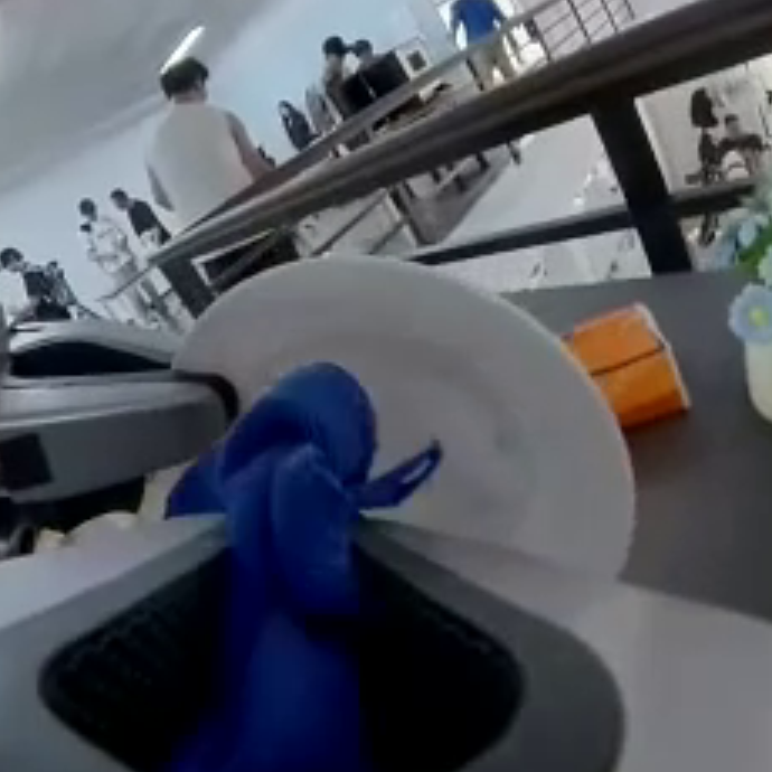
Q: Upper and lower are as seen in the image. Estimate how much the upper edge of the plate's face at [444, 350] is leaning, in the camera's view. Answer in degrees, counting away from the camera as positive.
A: -23
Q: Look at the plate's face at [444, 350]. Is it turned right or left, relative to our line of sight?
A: Left
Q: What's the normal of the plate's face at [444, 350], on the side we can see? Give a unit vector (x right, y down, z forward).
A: [-0.27, 0.44, -0.86]
